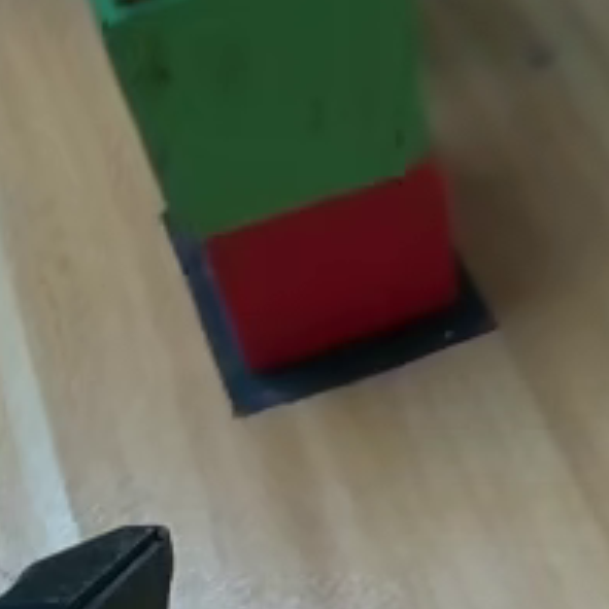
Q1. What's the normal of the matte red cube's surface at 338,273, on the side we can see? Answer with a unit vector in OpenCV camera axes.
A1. [0.28, 0.72, -0.64]

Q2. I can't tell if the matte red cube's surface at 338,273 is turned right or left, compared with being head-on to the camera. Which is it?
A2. Right.

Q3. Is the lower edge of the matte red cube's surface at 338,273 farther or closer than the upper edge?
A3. Farther.

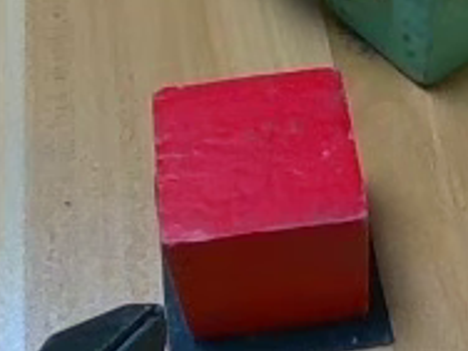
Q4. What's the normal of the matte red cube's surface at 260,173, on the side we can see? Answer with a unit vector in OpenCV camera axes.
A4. [-0.10, -0.60, -0.79]

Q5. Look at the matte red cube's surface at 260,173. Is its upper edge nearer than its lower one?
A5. Nope.

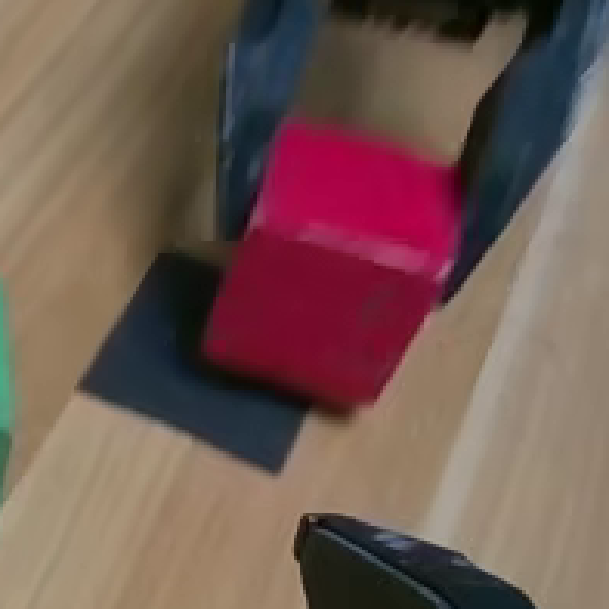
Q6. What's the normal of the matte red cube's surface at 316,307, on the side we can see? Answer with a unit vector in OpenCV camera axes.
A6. [-0.19, 0.64, -0.75]

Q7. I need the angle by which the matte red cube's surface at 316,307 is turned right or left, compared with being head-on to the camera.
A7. Left by 14°.

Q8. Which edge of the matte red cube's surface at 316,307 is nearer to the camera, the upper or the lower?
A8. Upper.

